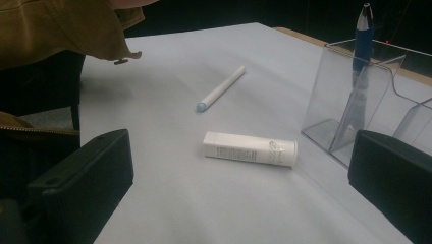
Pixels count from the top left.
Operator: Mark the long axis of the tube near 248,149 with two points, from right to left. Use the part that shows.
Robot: 296,156 and 202,143
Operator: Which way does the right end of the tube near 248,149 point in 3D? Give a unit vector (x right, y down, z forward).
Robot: [0.97, 0.12, -0.20]
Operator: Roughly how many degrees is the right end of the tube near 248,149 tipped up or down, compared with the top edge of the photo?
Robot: Down by 8°
